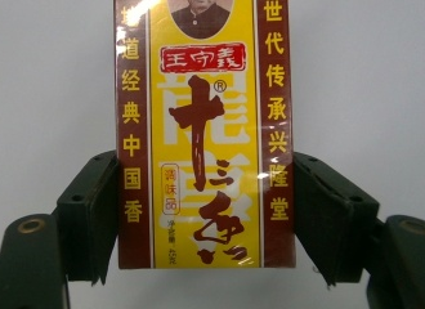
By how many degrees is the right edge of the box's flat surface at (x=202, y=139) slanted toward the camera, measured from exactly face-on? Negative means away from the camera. -3
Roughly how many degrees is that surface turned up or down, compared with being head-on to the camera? up by 4°
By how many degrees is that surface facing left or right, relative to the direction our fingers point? left by 3°
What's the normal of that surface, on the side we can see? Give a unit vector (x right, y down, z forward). [0.09, -0.02, -1.00]
